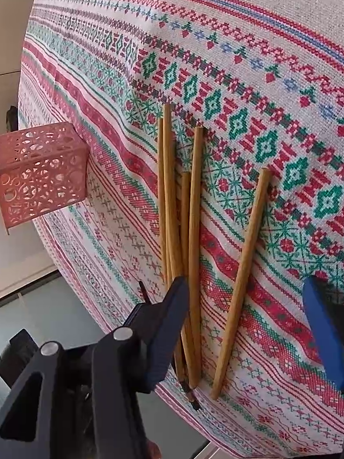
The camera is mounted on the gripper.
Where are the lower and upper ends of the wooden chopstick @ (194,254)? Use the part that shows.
(199,381) and (198,126)
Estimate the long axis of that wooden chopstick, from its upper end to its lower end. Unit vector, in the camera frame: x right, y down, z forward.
x=0.03, y=0.88, z=0.48
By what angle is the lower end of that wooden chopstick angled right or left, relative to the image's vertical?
0°.
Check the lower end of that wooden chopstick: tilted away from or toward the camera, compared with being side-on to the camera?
Away.
